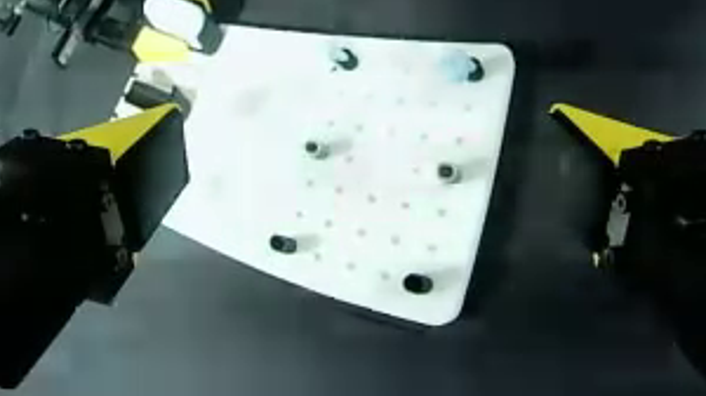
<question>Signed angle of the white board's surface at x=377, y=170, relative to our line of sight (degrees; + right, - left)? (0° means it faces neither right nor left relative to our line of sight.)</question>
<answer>-23</answer>
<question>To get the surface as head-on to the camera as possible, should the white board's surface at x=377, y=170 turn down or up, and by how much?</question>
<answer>turn it down by 16°</answer>
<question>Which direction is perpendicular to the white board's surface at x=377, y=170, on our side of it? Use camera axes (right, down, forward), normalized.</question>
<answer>x=-0.41, y=-0.22, z=-0.89</answer>
